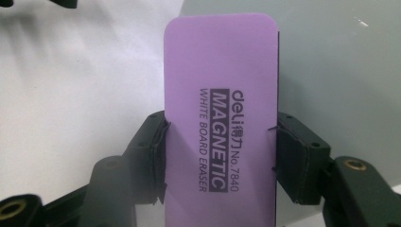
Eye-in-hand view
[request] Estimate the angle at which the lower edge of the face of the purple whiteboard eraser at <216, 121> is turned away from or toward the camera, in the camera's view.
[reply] away by 3 degrees
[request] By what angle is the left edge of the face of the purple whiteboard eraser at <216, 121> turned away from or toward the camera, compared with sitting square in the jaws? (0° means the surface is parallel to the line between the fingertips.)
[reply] away by 8 degrees
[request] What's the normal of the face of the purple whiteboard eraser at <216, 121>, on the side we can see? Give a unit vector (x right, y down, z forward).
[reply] x=-0.13, y=0.02, z=-0.99
